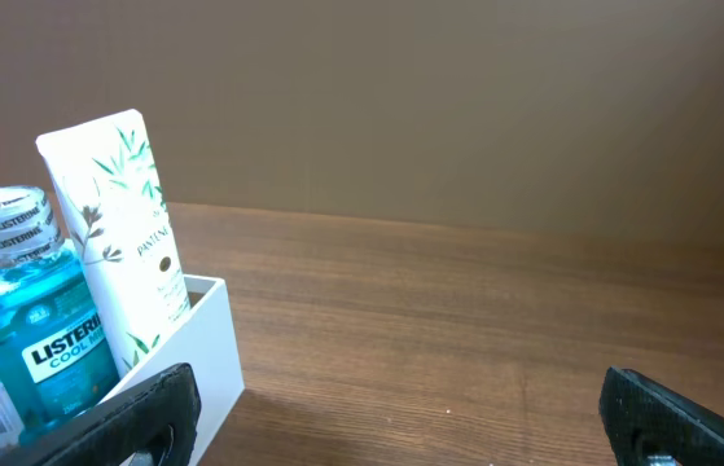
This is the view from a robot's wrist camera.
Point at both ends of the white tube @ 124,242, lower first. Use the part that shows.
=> 158,363 and 89,112
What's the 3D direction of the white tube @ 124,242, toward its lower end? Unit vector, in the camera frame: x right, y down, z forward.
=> x=0.07, y=0.94, z=0.33
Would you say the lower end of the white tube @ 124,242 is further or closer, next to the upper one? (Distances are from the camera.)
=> further
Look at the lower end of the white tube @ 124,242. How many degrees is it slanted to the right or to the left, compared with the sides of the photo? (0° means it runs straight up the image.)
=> to the right by 15 degrees
